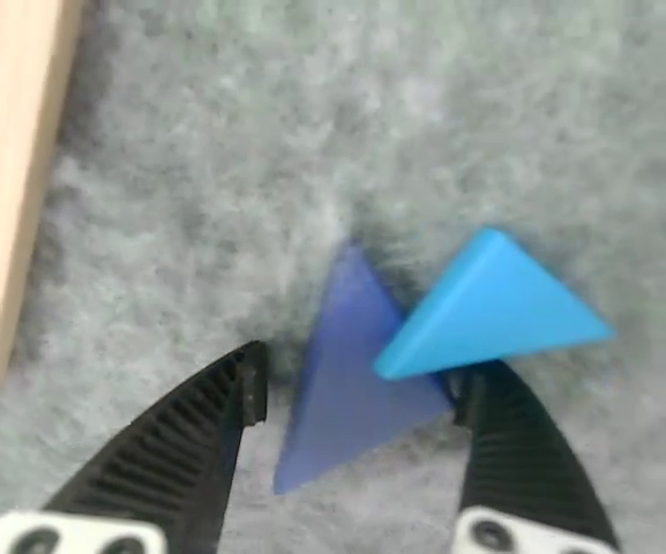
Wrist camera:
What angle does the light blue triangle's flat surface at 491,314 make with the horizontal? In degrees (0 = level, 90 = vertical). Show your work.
Normal (right, down, forward): (0.01, 0.42, -0.91)
Up: (-0.01, 0.48, -0.88)
Result: 4 degrees
